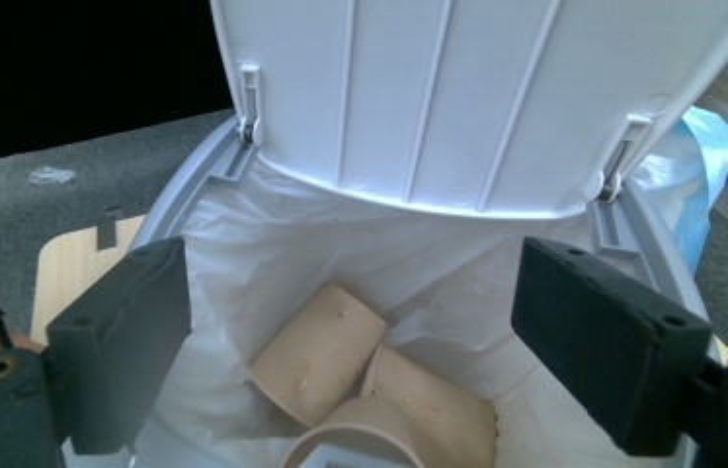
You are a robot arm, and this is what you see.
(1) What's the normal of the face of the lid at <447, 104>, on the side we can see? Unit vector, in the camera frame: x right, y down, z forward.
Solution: x=-0.17, y=0.63, z=-0.76
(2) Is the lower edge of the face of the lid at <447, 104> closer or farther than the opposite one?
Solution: Farther.
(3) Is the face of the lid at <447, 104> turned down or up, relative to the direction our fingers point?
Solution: Down.
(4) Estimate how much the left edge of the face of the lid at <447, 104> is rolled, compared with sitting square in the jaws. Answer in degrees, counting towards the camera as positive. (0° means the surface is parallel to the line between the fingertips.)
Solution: -15
